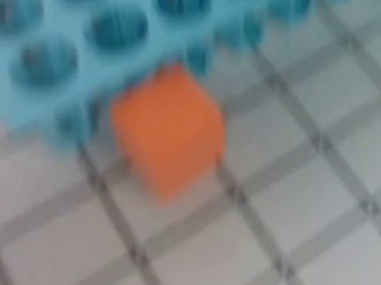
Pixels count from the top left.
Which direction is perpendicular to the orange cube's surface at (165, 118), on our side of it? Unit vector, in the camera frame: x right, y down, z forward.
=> x=-0.06, y=-0.50, z=-0.87
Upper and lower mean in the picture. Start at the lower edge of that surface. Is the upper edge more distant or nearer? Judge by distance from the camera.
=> more distant
